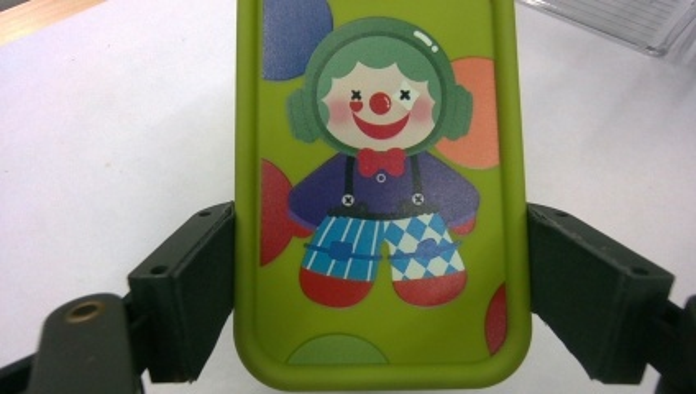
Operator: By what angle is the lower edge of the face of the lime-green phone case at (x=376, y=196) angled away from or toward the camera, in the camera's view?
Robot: 4° toward
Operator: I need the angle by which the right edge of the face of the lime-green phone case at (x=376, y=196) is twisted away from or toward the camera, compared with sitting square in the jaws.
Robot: 0°
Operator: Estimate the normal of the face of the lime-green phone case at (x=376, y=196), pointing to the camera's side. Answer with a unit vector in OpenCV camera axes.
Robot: [0.01, -0.07, -1.00]
